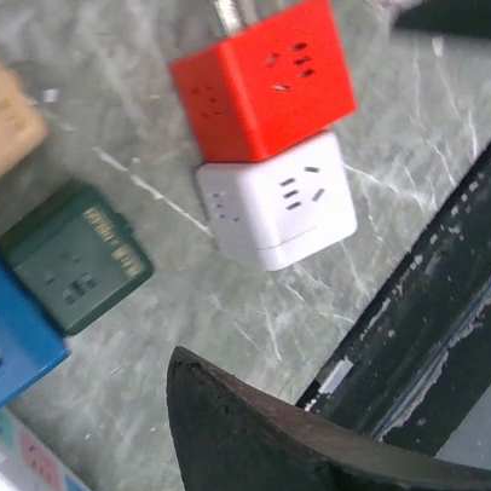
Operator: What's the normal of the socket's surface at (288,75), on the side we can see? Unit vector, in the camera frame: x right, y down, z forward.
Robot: [0.50, 0.17, -0.85]
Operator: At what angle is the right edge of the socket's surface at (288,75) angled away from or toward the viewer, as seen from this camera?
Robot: 34° away.
